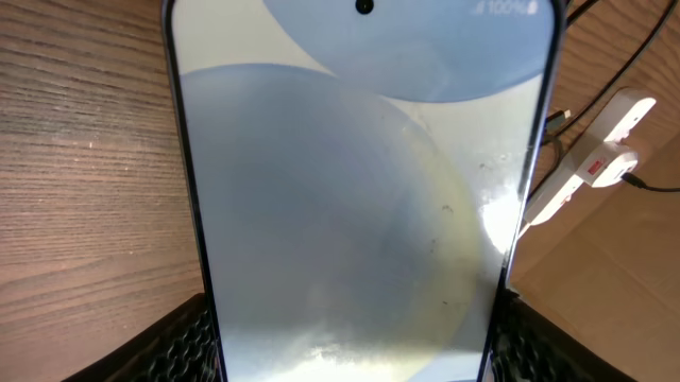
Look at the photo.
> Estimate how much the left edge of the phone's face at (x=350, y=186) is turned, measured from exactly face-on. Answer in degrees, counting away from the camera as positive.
-2
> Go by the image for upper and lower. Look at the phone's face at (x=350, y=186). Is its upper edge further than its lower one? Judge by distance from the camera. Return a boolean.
false
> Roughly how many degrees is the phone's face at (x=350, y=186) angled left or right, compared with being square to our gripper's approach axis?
1° right
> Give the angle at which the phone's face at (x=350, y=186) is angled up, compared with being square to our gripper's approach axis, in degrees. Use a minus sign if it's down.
-2
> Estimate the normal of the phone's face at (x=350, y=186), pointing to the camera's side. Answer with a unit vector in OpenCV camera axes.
[0.00, 0.46, -0.89]
